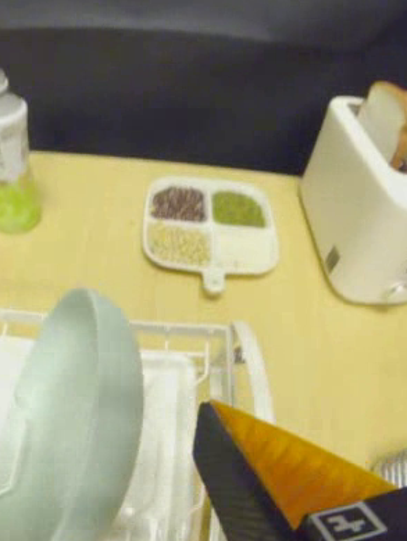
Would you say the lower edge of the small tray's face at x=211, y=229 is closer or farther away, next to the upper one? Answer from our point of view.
Closer
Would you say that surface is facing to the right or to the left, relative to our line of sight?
To the right
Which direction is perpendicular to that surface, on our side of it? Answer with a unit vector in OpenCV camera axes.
[0.18, -0.62, -0.76]
